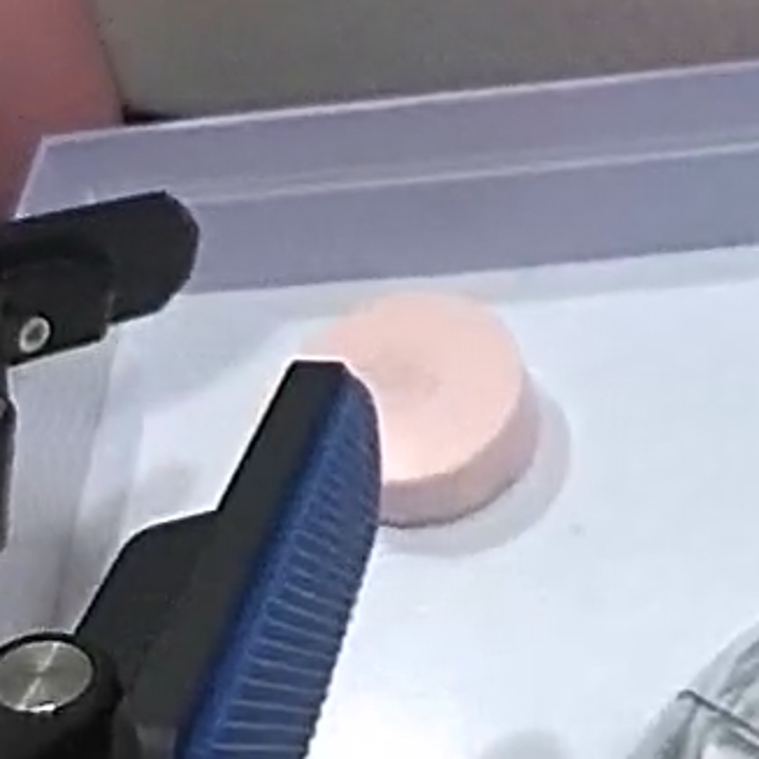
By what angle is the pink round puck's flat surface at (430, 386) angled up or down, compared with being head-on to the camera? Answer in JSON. {"direction": "up", "degrees": 34}
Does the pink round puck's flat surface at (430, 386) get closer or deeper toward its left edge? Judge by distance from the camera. Deeper.
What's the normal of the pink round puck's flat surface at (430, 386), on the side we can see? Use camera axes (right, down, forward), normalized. [-0.23, -0.55, -0.80]
